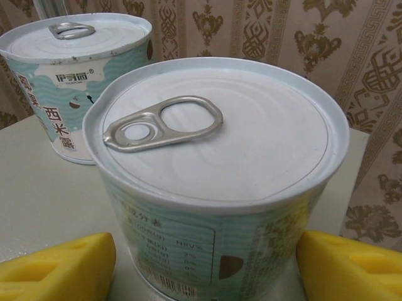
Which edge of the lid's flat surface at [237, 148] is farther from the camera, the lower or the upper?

upper

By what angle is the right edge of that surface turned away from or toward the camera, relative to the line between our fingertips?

0°

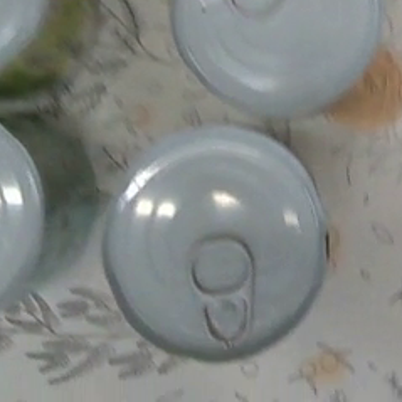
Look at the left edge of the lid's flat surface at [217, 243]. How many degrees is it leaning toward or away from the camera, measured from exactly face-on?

7° away

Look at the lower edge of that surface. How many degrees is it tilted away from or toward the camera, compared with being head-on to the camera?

9° away

